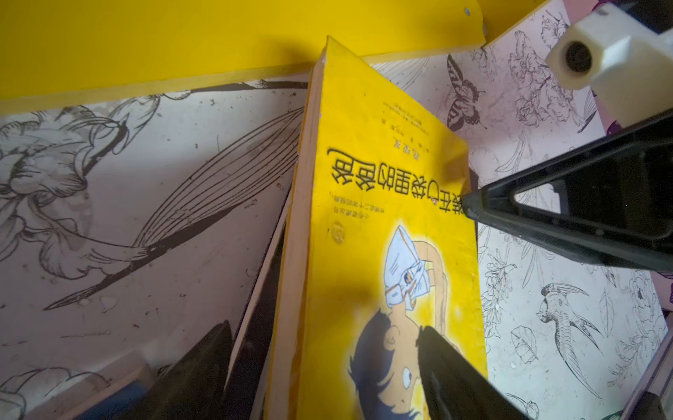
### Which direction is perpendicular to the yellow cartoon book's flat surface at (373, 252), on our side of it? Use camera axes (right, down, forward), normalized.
(0.59, -0.23, -0.77)

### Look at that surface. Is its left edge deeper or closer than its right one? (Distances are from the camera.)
Closer

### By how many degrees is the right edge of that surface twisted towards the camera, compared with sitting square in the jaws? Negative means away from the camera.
-33

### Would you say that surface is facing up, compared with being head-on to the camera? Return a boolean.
True

